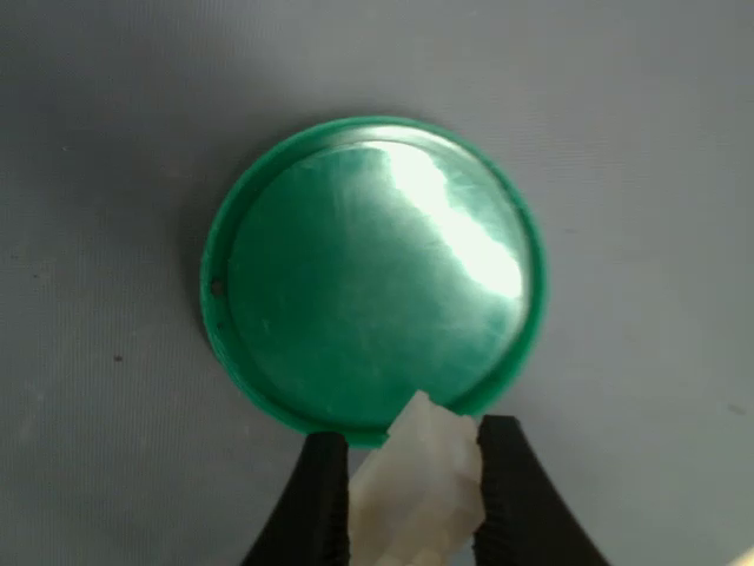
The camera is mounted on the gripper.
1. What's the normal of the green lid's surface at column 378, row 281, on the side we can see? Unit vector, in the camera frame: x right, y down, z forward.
[0.08, 0.25, -0.97]
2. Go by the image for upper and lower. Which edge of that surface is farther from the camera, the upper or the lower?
lower
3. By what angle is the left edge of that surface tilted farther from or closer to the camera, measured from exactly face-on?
closer by 5 deg
